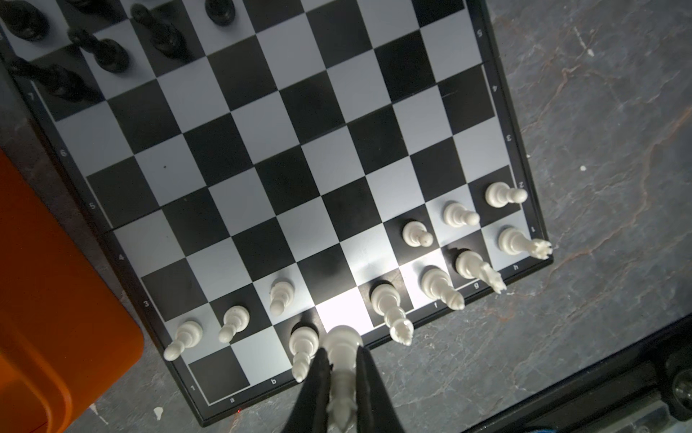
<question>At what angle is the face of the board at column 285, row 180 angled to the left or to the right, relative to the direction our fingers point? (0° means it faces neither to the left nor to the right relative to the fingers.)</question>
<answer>to the right by 4°</answer>
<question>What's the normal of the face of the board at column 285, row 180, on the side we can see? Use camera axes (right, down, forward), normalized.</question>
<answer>(0.09, 0.12, -0.99)</answer>
